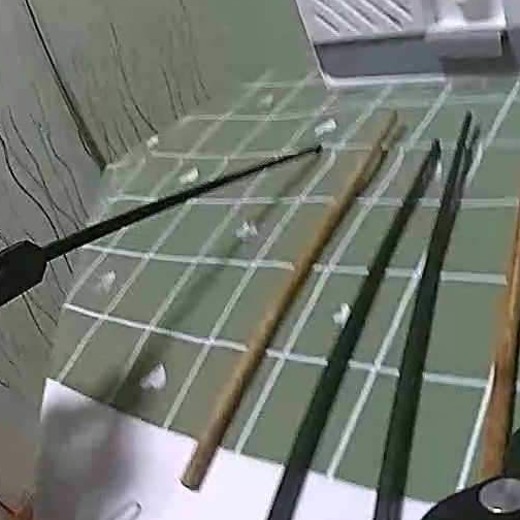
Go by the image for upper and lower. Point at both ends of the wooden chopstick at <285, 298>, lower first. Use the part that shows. <187, 488> and <401, 116>
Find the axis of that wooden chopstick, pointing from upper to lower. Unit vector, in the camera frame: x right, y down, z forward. [-0.49, 0.71, -0.50]
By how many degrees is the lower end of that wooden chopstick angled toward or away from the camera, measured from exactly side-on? 32° toward.
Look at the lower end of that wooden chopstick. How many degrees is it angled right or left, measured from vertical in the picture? 30° left.
